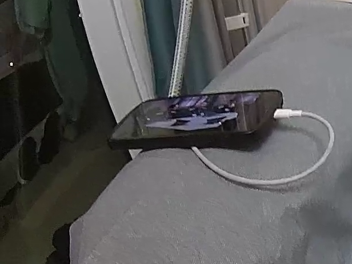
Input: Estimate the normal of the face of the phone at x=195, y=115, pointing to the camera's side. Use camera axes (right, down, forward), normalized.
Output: (-0.31, -0.84, -0.44)
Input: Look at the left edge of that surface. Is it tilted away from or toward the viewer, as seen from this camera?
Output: Away.
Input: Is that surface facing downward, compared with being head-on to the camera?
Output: Nope.
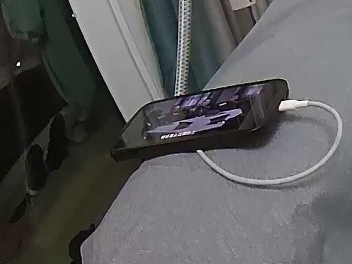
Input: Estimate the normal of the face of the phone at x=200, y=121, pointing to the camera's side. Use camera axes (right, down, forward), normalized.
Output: (-0.42, -0.79, -0.45)
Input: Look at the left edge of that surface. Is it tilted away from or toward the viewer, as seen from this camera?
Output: Away.
